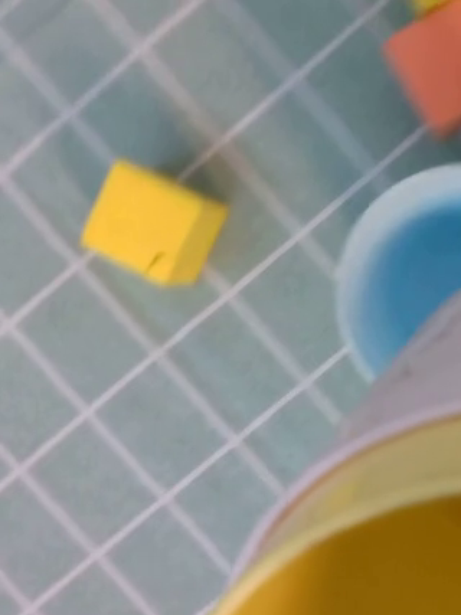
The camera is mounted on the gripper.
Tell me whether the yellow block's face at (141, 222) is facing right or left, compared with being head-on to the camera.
left
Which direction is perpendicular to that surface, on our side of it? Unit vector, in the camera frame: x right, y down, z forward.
x=-0.25, y=0.00, z=-0.97
